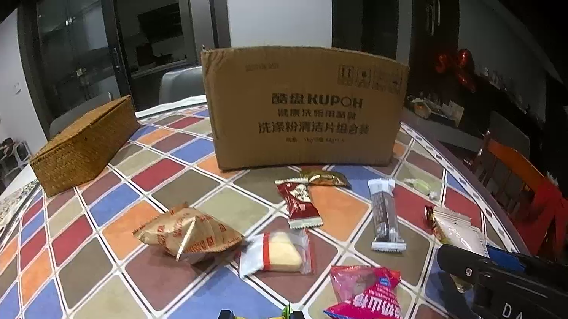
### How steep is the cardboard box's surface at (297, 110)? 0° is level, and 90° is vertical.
88 degrees

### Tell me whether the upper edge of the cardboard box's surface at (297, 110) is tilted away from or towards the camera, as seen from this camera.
towards

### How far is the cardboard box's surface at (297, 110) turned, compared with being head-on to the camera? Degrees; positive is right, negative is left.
12

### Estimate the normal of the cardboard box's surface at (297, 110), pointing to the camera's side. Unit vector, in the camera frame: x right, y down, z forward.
(0.15, 0.50, -0.85)

